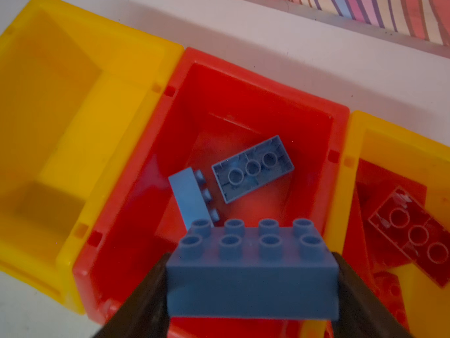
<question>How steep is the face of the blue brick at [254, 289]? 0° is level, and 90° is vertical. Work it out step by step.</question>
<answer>Normal (right, down, forward): [-0.12, 0.22, -0.97]
Up: [-0.05, -0.20, -0.98]
Result: 24°.</answer>
